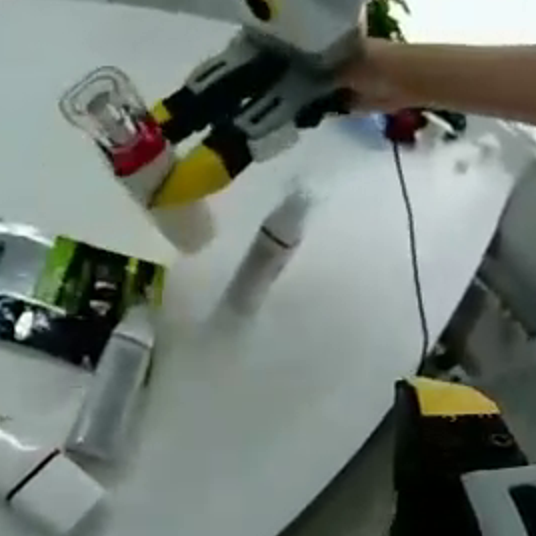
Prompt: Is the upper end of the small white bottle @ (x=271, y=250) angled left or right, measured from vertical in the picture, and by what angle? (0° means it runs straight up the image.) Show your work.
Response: Ends: upper (x=306, y=190); lower (x=233, y=309)
Result: Right by 32°.

